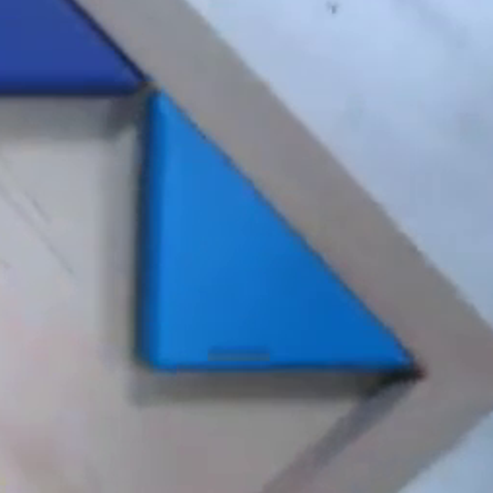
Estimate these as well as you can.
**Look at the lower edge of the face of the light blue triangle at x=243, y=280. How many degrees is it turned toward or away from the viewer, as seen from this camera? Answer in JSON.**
{"direction": "away", "degrees": 3}

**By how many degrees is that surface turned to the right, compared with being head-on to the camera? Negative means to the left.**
16

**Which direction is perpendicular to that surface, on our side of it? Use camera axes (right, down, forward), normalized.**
x=0.28, y=0.02, z=-0.96

